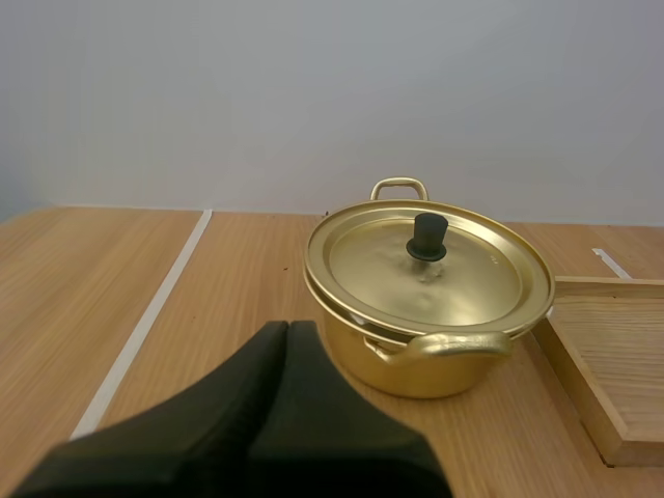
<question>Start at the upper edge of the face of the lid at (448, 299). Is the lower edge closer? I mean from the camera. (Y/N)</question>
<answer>Y</answer>
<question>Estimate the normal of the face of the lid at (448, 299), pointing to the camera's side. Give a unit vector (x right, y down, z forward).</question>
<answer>[0.03, -0.85, -0.52]</answer>
